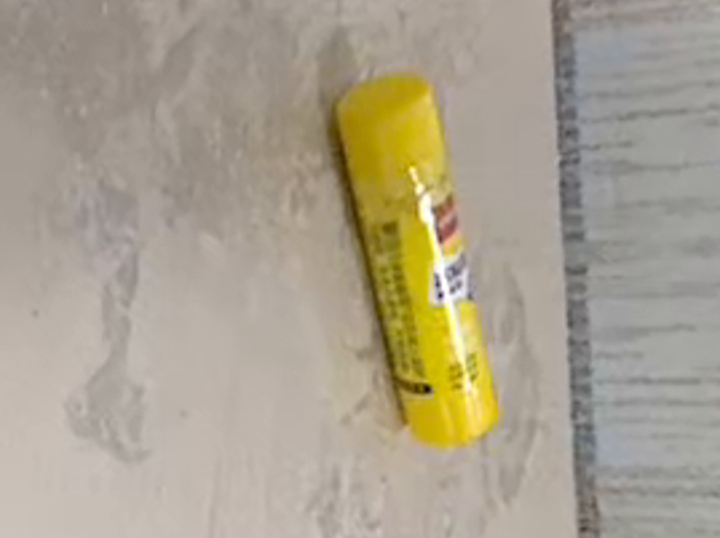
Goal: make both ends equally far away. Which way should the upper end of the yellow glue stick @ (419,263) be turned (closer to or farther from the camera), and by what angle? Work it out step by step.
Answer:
Ends: upper (383,77); lower (455,447)
Axis, lower to upper (right, down, forward): x=-0.20, y=-0.88, z=-0.43
Result: Turn it farther from the camera by 26°.
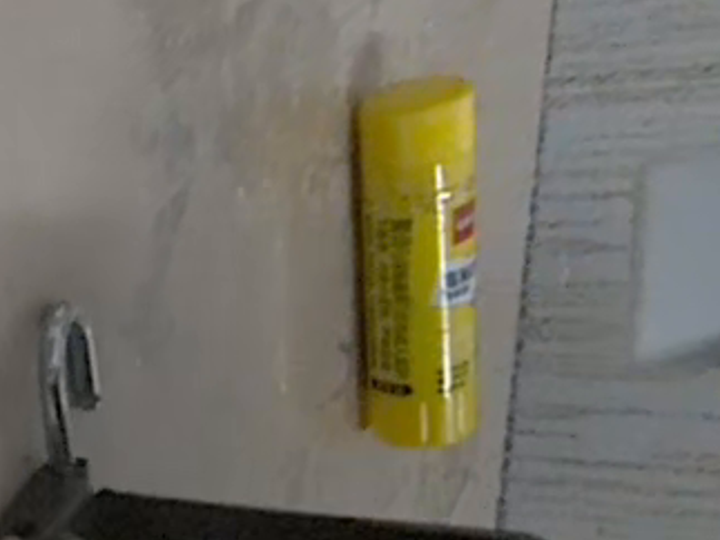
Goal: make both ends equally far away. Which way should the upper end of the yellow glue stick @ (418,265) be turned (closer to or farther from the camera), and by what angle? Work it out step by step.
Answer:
Ends: upper (416,79); lower (420,446)
Axis, lower to upper (right, down, forward): x=-0.06, y=-0.94, z=-0.35
Result: Turn it farther from the camera by 21°.
